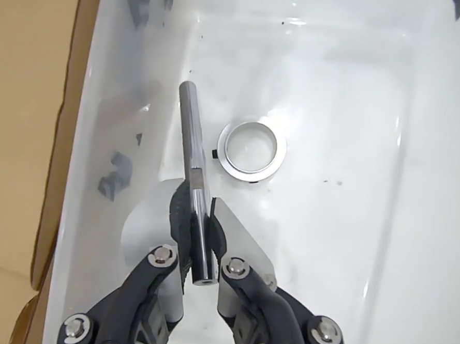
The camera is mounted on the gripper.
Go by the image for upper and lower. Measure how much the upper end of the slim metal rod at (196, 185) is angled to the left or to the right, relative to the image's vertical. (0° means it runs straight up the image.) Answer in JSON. {"direction": "left", "degrees": 4}
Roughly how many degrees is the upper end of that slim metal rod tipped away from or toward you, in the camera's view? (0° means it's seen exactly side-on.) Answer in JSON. {"direction": "away", "degrees": 29}
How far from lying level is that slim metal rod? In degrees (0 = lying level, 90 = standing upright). 19 deg
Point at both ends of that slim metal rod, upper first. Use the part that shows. (188, 81) and (204, 285)
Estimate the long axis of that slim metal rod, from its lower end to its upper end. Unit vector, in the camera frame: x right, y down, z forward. x=-0.12, y=-0.88, z=0.45
